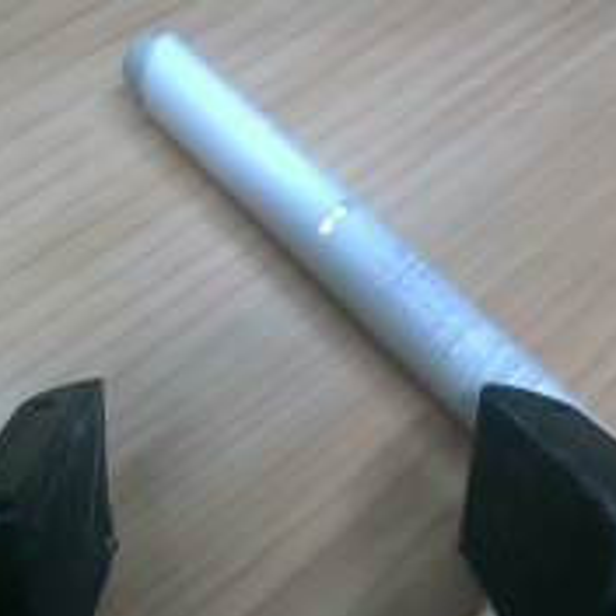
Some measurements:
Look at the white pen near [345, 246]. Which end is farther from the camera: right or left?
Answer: left
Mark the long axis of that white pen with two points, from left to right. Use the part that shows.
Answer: [133, 46] and [551, 442]
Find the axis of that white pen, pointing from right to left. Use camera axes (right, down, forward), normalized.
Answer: (-0.68, -0.68, 0.28)
